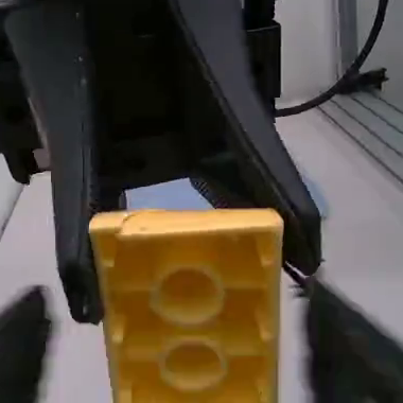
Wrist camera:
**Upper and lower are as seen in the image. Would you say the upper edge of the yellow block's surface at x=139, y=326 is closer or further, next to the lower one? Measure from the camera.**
Closer

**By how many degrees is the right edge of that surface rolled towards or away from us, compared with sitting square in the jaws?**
0 degrees

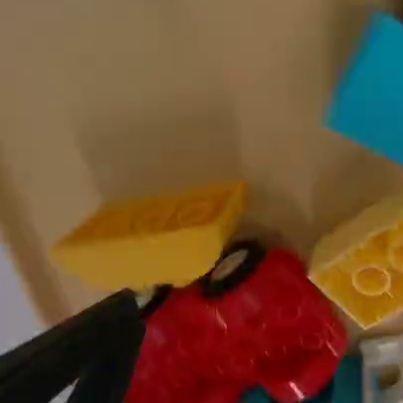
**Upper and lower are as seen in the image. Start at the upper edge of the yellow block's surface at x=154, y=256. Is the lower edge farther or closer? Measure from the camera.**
Farther

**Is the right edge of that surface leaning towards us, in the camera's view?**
Yes

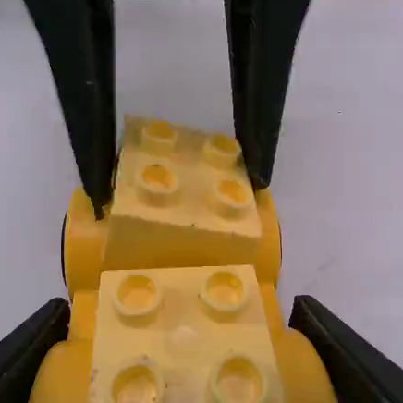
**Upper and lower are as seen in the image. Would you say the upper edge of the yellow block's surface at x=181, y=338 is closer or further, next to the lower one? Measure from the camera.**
Further

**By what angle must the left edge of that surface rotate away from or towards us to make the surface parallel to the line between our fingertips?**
Turn it away from us by 5 degrees

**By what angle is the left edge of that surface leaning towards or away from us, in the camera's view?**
Towards by 5 degrees

